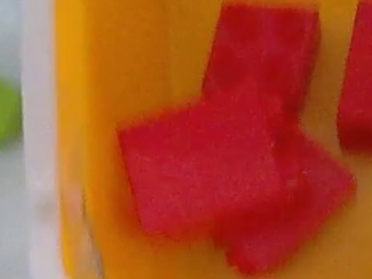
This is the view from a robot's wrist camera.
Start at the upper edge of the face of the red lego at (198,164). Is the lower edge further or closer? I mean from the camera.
closer
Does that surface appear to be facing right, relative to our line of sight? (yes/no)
no
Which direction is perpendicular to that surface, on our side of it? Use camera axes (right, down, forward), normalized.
[-0.21, -0.23, -0.95]
